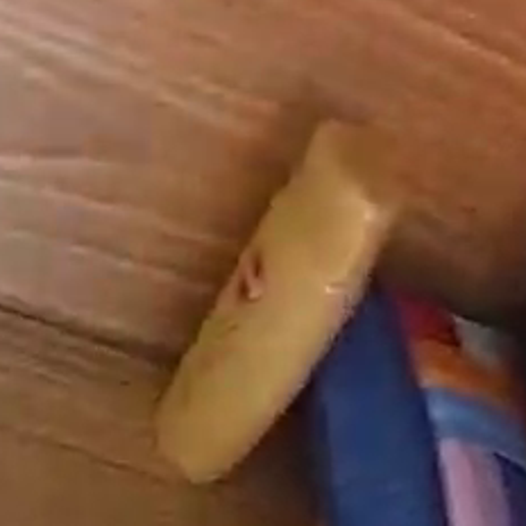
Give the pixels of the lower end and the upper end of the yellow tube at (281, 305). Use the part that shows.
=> (180, 471) and (372, 135)
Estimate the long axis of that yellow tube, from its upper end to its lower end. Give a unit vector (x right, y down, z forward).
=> x=-0.45, y=0.76, z=0.47
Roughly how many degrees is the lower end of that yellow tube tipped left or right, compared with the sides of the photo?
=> 30 deg left.
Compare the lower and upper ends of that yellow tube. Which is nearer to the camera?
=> Upper.
